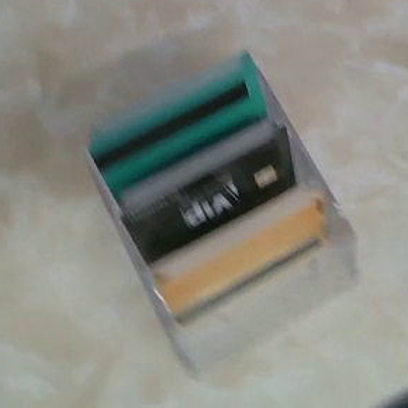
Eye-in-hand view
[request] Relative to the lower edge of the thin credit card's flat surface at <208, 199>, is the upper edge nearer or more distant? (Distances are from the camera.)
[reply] nearer
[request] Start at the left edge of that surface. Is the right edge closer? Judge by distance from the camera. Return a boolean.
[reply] false
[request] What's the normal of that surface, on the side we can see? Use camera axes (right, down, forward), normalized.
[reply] x=0.41, y=0.63, z=-0.65
